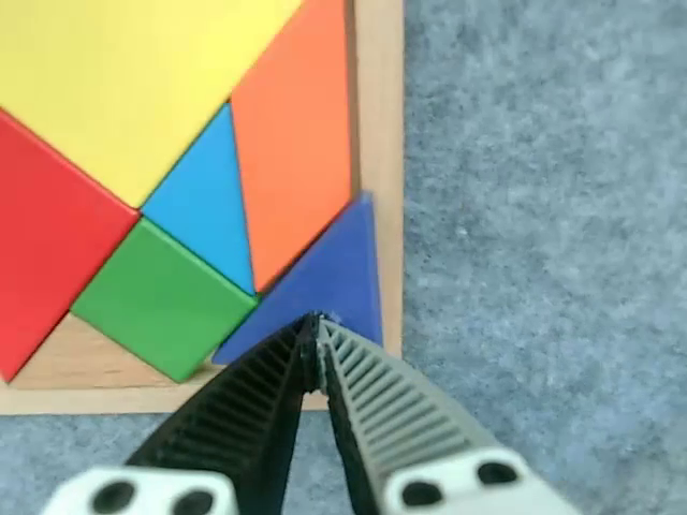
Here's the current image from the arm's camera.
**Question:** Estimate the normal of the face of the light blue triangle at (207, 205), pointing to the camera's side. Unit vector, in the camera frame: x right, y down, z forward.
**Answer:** (0.03, 0.42, -0.91)

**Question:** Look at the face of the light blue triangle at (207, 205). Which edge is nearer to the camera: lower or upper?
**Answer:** Upper

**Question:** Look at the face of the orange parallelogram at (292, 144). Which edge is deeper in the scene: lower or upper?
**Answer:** Lower

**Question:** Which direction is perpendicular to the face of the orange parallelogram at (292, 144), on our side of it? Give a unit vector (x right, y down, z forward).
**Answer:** (0.01, 0.41, -0.91)

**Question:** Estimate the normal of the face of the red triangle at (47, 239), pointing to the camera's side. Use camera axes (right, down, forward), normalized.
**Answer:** (-0.03, 0.41, -0.91)

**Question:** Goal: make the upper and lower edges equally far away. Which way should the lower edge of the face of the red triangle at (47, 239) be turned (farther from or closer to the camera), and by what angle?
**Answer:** Turn it closer to the camera by 26°

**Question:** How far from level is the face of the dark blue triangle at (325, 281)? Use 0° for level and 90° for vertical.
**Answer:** 4°

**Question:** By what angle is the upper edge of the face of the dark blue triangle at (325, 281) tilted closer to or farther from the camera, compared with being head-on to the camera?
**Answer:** Closer by 28°

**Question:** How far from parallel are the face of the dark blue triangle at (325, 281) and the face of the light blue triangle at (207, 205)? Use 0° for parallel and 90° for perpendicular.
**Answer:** 4°

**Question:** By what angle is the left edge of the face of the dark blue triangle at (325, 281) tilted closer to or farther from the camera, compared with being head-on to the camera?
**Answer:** Farther by 5°

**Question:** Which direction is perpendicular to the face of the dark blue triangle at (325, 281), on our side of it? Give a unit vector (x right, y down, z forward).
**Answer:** (-0.04, 0.43, -0.90)

